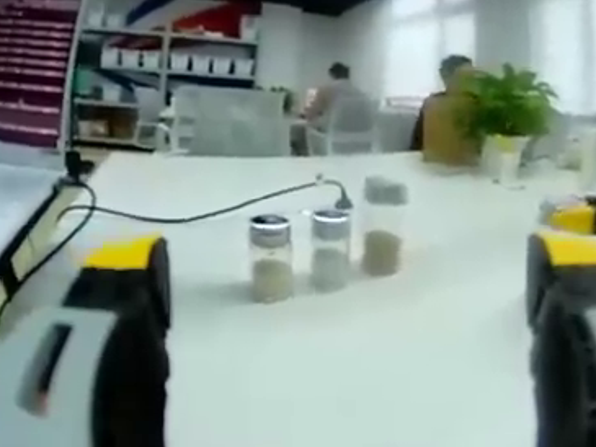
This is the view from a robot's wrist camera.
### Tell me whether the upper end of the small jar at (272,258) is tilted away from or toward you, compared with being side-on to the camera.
Toward me

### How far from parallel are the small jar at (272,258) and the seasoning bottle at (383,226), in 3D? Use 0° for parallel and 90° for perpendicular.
2 degrees

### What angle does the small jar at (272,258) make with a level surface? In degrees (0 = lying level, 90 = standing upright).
87 degrees

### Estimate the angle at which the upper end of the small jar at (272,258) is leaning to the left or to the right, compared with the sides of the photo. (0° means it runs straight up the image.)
To the left by 3 degrees

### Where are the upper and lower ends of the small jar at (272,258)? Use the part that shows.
(270,214) and (274,302)

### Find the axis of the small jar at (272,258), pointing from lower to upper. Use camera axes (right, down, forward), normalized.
x=0.00, y=-0.95, z=-0.32

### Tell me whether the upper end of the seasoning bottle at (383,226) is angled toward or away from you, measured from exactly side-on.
Toward me

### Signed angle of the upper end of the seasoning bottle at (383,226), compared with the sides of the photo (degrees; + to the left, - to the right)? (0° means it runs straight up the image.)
-4

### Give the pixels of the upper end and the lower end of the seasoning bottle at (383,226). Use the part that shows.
(386,177) and (380,276)

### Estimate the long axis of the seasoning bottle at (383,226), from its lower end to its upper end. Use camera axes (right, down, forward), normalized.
x=0.01, y=-0.94, z=-0.35

